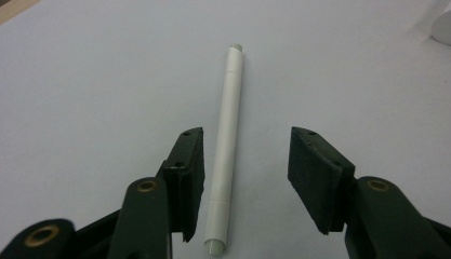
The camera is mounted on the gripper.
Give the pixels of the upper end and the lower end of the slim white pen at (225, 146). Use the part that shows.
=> (236, 44) and (215, 254)
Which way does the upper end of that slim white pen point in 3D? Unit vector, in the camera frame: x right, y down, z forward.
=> (0.09, -0.92, 0.38)
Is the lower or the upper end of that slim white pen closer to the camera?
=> lower
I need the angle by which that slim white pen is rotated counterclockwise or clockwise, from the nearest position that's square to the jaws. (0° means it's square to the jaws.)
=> clockwise by 7°
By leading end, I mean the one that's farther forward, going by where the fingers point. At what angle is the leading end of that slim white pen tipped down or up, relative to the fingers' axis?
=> up by 50°
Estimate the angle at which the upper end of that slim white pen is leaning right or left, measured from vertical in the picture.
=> right by 6°
